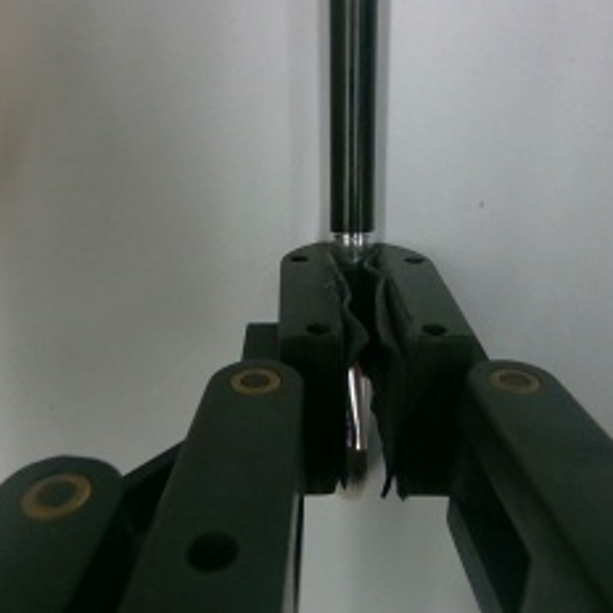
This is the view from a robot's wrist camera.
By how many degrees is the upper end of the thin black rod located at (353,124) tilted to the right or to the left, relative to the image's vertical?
0 degrees

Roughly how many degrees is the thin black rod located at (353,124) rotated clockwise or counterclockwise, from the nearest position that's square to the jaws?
counterclockwise by 1 degree

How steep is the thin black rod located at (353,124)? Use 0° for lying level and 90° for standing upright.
0 degrees

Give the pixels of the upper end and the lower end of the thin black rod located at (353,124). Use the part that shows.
(354,0) and (352,234)

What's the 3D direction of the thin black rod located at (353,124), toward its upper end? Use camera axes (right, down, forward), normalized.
x=-0.02, y=-0.95, z=-0.32

